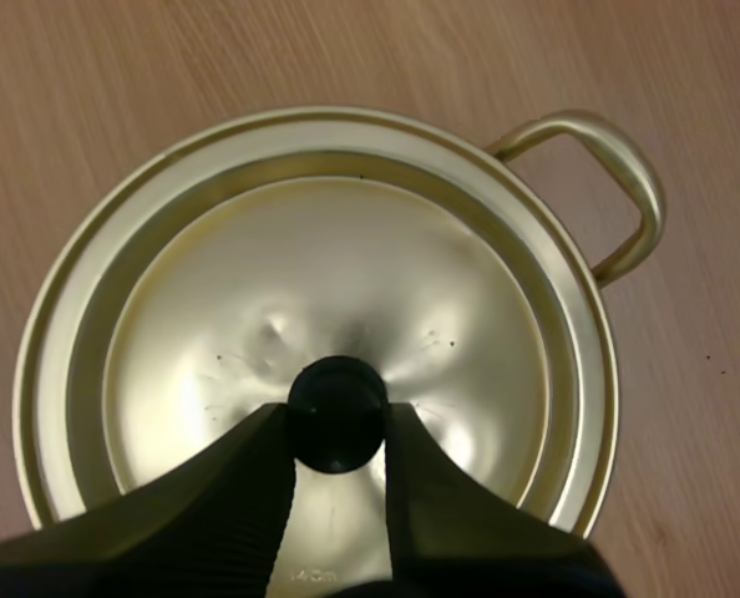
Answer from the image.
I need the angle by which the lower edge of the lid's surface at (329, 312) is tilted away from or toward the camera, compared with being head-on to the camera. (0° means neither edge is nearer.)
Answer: 1° toward.
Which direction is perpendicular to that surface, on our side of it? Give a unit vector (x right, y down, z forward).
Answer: [0.00, -0.05, -1.00]
